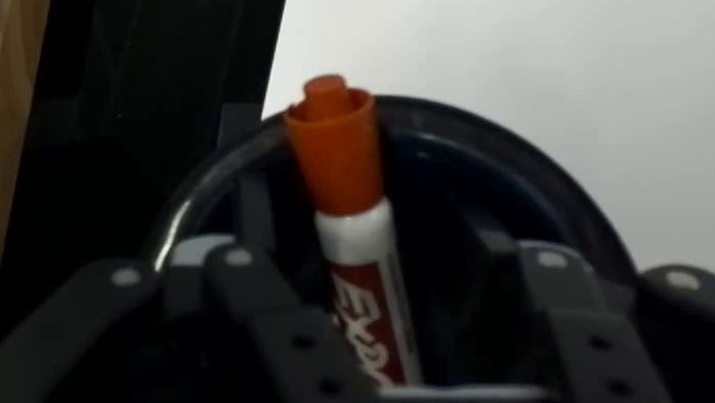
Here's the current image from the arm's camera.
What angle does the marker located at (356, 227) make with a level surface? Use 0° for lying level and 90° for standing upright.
43 deg
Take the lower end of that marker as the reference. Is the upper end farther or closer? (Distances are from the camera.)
closer
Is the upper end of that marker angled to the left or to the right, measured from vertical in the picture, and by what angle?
left by 12 deg
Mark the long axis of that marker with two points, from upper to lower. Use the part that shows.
(322, 76) and (391, 388)
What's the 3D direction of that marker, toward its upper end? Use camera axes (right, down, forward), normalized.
(-0.18, -0.88, -0.43)
